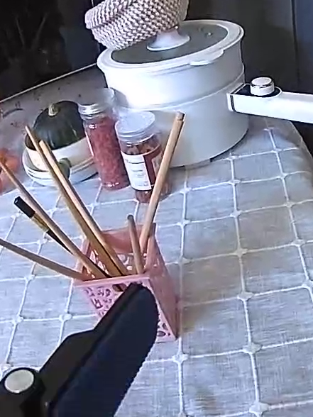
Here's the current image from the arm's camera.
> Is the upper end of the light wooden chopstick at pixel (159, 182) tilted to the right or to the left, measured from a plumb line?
To the right.
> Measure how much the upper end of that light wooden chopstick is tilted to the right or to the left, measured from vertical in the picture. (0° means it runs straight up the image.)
To the right by 17°.
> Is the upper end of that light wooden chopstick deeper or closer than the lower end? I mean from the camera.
Closer.
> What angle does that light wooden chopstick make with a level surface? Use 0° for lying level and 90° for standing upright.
52°.
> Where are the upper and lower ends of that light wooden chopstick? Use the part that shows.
(182, 113) and (140, 252)
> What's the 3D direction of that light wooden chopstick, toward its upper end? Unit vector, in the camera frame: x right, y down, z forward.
x=0.28, y=-0.93, z=-0.23
